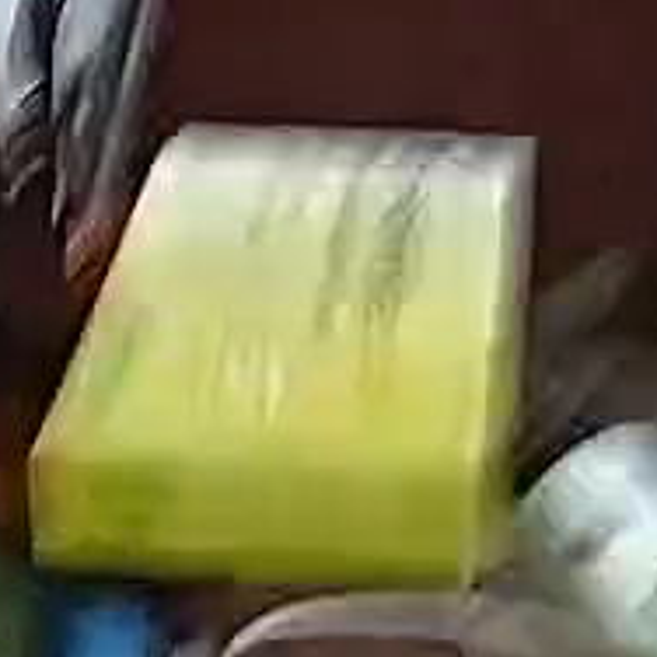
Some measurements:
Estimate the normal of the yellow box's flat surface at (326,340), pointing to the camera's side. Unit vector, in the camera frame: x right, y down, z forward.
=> (0.03, -0.89, -0.46)
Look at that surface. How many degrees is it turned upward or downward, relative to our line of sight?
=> Up by 62 deg.
